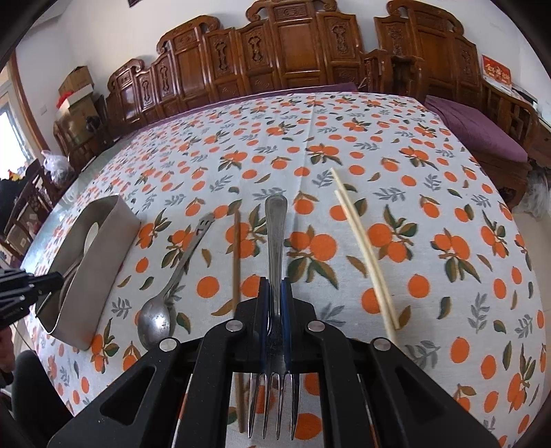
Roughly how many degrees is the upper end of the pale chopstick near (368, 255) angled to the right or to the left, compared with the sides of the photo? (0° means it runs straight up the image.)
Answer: left by 21°
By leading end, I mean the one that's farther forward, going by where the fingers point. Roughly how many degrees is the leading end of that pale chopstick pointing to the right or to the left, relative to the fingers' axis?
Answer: left by 6°
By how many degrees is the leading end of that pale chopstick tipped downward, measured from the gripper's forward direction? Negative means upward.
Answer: -35
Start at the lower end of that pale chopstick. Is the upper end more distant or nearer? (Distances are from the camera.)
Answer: more distant
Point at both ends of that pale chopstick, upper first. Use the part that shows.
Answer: (329, 169) and (397, 344)
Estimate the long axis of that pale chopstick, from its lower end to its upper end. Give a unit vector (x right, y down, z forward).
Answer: [-0.10, -0.73, 0.67]
